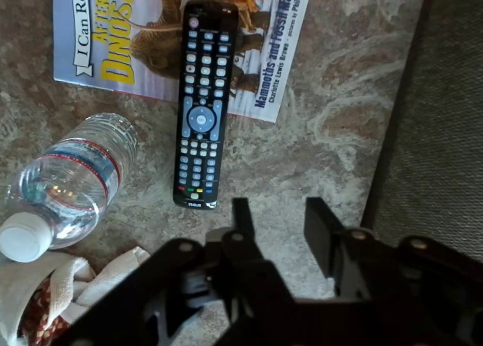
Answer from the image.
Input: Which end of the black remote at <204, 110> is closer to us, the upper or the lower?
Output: upper
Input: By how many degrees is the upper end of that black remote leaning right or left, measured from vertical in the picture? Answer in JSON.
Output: {"direction": "right", "degrees": 5}
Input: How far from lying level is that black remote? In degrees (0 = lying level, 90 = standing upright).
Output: 0 degrees
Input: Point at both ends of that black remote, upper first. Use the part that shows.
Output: <213, 0> and <195, 208>
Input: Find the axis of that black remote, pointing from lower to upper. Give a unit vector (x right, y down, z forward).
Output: (0.13, -0.91, -0.40)
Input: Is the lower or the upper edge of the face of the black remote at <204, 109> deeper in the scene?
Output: lower
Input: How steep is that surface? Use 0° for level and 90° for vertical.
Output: 1 degree
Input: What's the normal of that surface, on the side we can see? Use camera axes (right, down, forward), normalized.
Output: (0.02, 0.41, -0.91)
